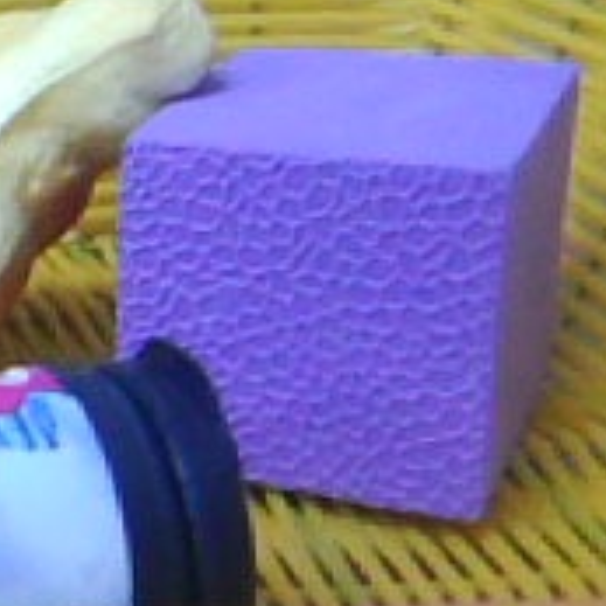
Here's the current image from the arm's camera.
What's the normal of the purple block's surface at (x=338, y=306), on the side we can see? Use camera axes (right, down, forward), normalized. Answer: [-0.27, 0.32, -0.91]
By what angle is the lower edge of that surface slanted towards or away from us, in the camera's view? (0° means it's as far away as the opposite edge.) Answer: Away by 19°.
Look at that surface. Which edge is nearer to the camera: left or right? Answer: Right.
